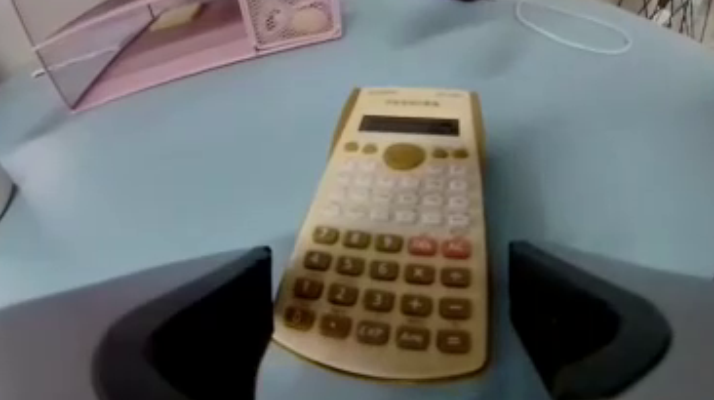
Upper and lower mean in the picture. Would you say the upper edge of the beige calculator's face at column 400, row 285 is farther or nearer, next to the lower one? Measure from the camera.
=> farther
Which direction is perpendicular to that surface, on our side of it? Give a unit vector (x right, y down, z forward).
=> x=-0.14, y=-0.57, z=-0.81
